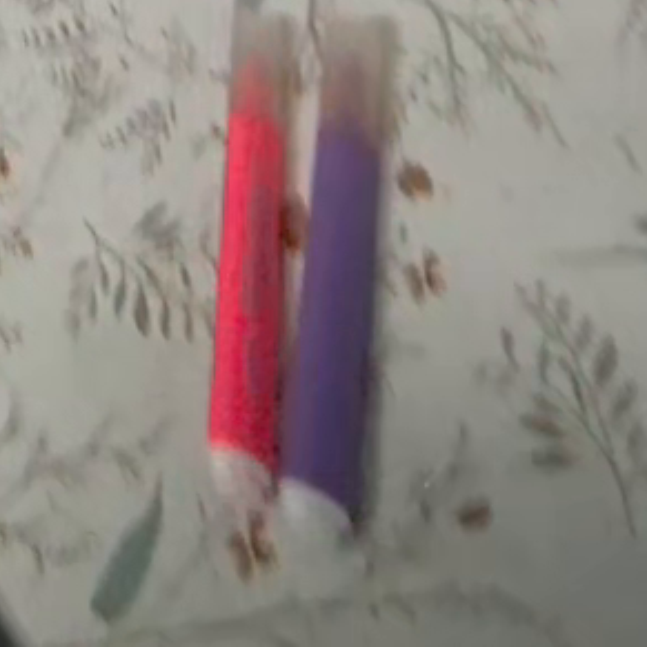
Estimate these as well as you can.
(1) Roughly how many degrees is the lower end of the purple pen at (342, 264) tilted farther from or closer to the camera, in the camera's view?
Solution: closer by 34°
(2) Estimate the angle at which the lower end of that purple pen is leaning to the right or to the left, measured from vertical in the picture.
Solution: left by 5°
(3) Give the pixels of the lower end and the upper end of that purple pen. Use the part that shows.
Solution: (318, 546) and (362, 13)
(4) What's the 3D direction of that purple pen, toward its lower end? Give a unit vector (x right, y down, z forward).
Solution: (-0.19, 0.83, -0.53)
